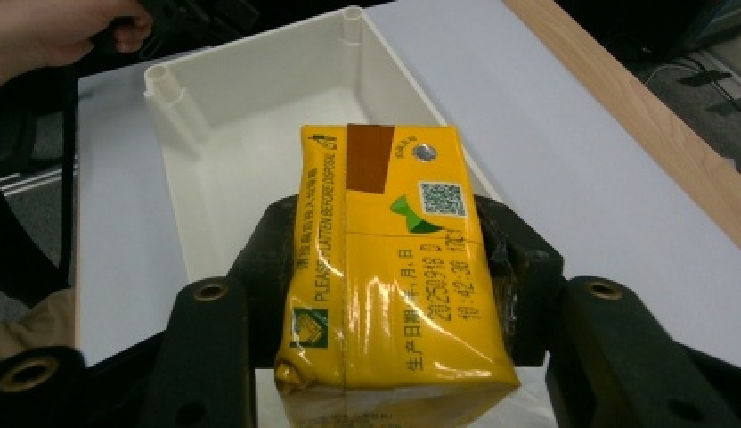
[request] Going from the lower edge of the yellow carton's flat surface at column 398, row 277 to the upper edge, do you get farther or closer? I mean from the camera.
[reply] Farther.
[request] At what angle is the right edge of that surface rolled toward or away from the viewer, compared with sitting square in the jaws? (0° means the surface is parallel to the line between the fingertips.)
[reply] 1° away.
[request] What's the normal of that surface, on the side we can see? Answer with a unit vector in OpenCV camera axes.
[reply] (0.04, -0.52, -0.85)
